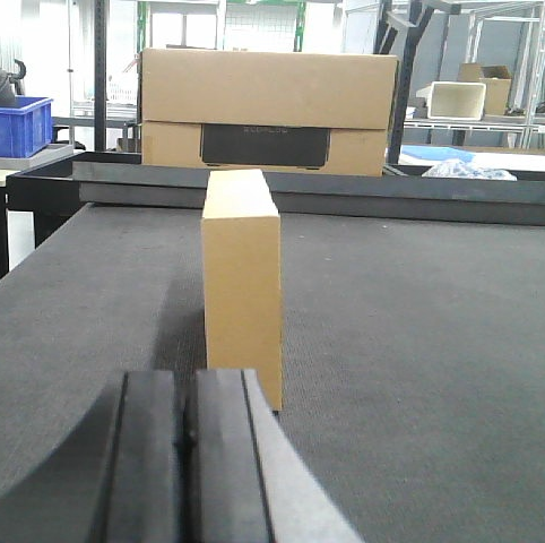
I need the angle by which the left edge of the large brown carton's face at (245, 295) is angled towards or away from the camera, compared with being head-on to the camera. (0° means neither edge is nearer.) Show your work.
Normal (right, down, forward): [0.15, 0.31, -0.94]
Result: 7° towards
